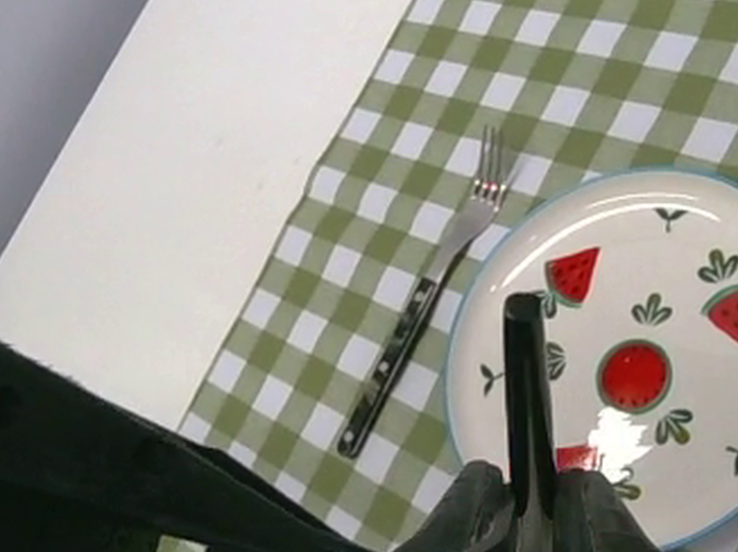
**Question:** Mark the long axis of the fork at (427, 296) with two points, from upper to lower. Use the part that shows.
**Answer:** (514, 139) and (341, 453)

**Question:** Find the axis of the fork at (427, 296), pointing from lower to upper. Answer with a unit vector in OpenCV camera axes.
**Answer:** x=0.49, y=-0.87, z=0.09

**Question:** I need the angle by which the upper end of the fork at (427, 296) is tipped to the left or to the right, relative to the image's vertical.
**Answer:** 29 degrees right

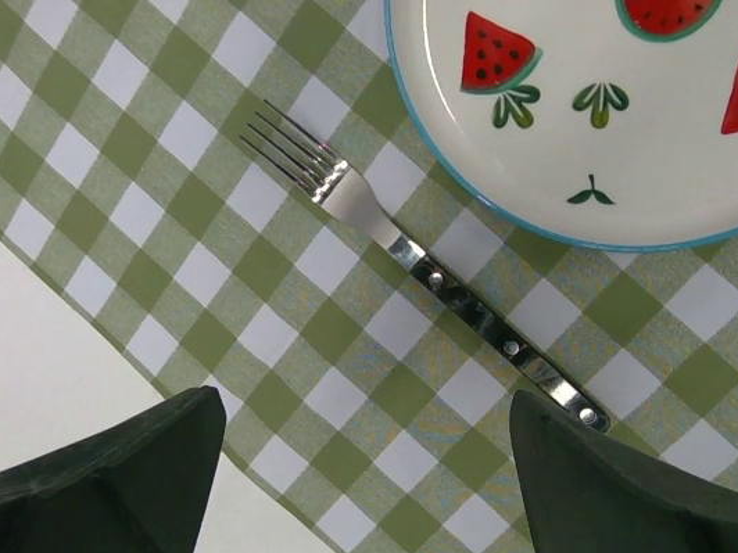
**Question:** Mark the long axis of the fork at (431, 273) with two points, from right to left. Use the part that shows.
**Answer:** (607, 429) and (252, 116)

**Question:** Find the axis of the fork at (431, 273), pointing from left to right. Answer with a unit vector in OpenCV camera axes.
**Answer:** x=0.73, y=0.65, z=-0.18

